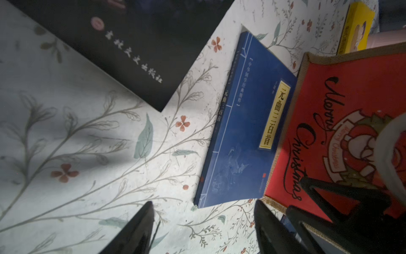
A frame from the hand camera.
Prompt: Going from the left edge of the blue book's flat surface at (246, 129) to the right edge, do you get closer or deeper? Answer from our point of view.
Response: Deeper.

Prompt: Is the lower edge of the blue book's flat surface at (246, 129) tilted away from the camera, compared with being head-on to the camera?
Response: Yes.

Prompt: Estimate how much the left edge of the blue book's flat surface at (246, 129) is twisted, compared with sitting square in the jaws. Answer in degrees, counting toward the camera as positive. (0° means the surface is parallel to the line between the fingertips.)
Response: 33

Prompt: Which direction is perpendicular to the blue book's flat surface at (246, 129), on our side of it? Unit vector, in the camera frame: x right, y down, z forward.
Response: [0.54, 0.26, -0.80]

